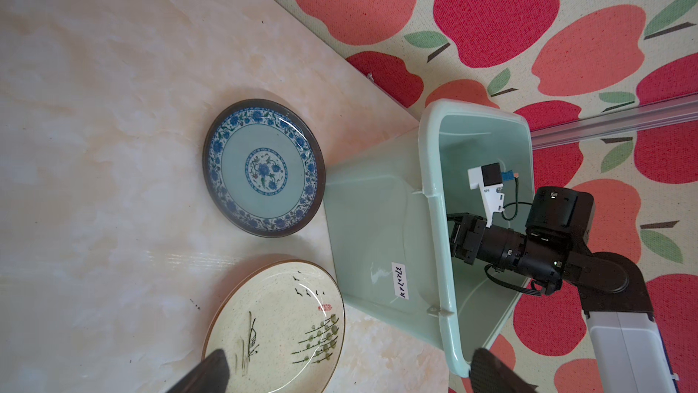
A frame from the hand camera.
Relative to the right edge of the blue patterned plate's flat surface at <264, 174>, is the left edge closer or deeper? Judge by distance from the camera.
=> closer
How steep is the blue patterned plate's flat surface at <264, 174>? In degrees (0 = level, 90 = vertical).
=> 0 degrees
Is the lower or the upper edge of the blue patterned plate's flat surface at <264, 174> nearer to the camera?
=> lower
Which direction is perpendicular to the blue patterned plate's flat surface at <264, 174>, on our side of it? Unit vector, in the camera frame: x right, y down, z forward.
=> [0.68, -0.08, -0.73]
